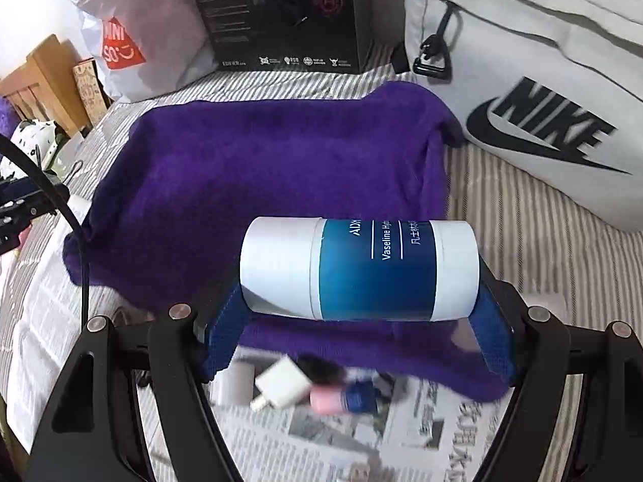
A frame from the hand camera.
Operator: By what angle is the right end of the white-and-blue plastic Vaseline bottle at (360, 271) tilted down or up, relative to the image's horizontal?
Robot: Down by 3°
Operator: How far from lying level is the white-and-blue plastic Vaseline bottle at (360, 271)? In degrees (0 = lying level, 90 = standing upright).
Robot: 6°
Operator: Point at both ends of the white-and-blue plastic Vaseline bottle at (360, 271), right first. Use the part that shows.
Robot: (480, 273) and (240, 259)
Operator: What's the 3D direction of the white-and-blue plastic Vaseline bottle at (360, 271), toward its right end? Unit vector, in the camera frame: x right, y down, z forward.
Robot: x=0.99, y=0.07, z=-0.11
